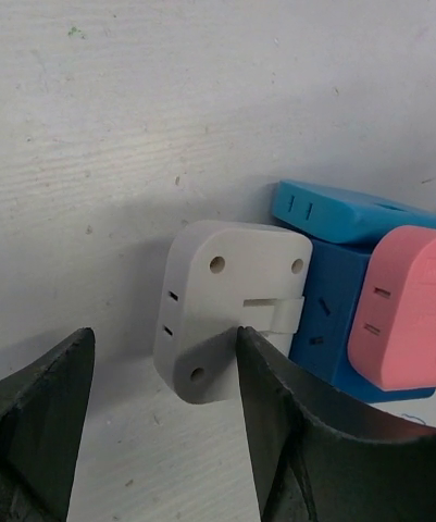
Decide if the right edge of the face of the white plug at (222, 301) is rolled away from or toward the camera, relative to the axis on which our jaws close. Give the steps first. Normal (right, down, forward): [0.49, 0.27, -0.83]
Line between the fingertips: [1.00, 0.01, 0.08]
Result: away
